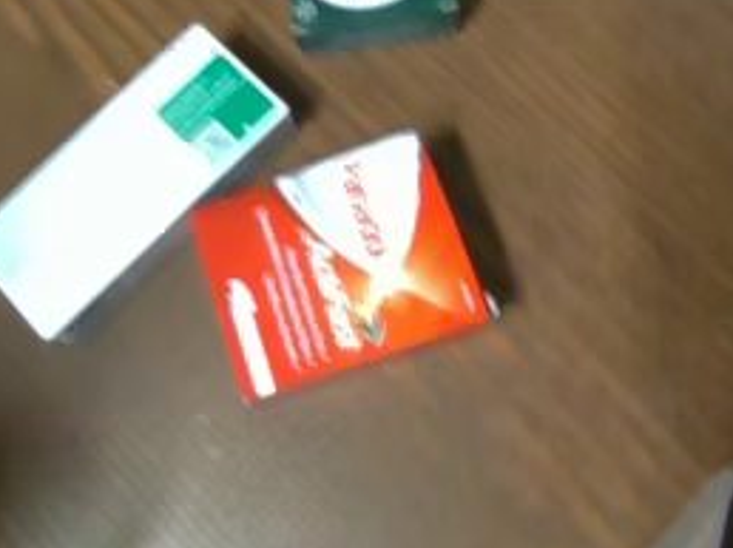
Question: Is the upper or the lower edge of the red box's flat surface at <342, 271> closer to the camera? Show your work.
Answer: Normal (right, down, forward): x=-0.08, y=-0.18, z=-0.98
Result: the lower edge

